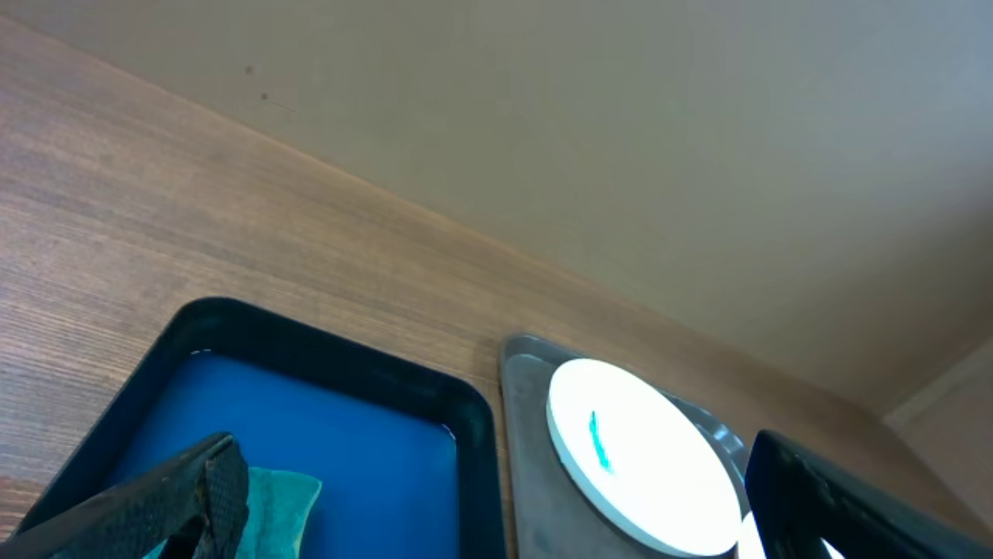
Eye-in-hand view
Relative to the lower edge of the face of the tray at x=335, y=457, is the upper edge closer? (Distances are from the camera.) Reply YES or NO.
NO
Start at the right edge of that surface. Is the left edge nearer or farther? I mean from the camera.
Nearer
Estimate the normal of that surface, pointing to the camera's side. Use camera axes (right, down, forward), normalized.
x=0.49, y=-0.74, z=-0.45
